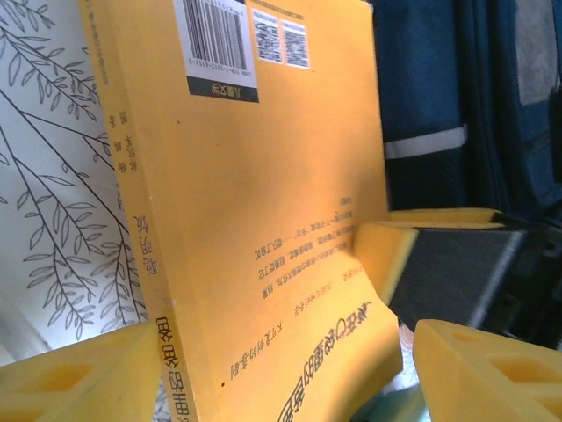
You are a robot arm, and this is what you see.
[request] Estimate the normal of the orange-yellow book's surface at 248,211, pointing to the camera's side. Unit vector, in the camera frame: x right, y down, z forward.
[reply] x=0.74, y=-0.03, z=-0.67
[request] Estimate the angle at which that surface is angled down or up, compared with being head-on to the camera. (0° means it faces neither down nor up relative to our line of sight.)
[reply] 2° up
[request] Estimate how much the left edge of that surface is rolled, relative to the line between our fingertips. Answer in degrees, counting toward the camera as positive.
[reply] 49
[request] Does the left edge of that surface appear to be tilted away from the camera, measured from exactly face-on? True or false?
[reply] False
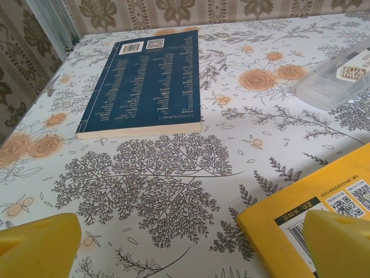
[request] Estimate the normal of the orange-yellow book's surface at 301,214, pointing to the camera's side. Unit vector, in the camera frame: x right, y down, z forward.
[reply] x=-0.15, y=-0.63, z=-0.76
